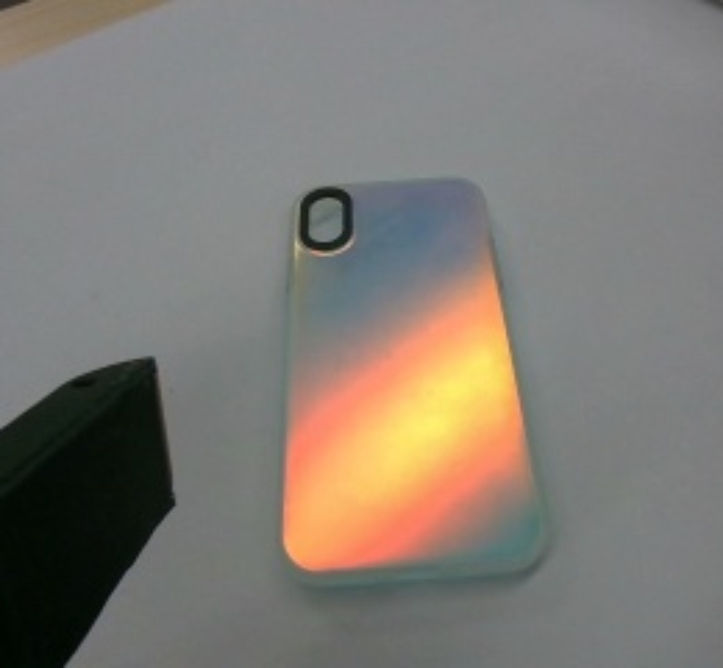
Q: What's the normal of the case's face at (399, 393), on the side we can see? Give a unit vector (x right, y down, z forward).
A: [-0.04, -0.56, -0.83]
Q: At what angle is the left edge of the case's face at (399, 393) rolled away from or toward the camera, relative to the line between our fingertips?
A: Toward by 1 degree
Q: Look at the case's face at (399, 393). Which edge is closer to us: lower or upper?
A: Lower
